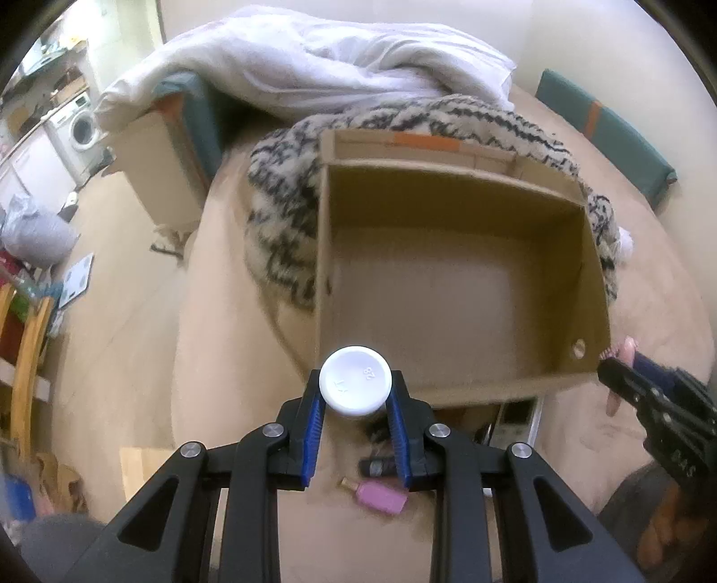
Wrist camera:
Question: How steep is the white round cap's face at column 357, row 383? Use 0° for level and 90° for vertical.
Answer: 1 deg

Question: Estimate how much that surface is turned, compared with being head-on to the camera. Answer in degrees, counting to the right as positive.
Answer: 1

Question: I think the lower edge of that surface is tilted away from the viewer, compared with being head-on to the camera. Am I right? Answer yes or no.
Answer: no

